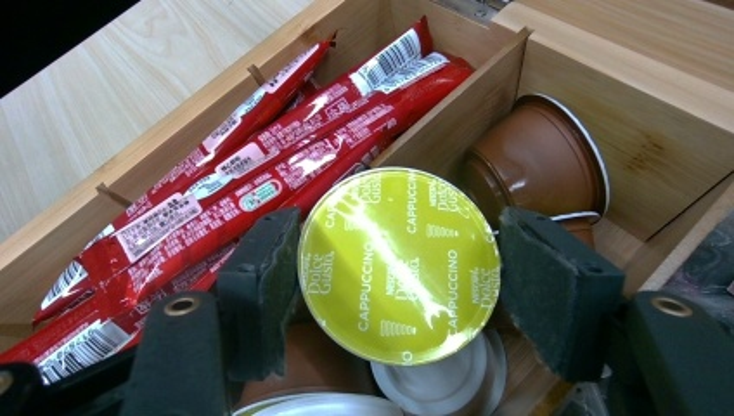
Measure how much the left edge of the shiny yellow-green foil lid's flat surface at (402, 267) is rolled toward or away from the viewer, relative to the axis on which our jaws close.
0°

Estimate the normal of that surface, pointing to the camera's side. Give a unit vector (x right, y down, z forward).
[0.01, -0.29, -0.96]

